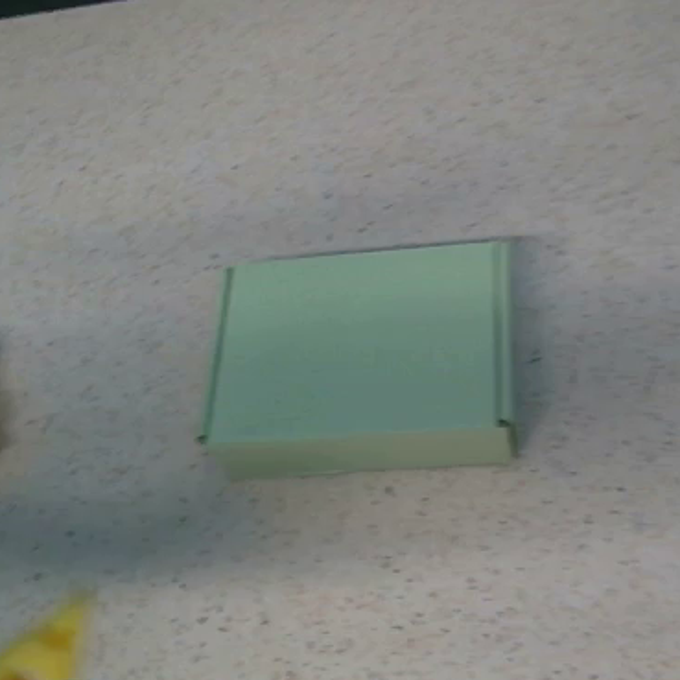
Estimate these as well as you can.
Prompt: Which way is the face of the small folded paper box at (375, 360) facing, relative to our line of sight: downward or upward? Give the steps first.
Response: Normal (right, down, forward): x=-0.28, y=-0.50, z=-0.82
Result: Upward

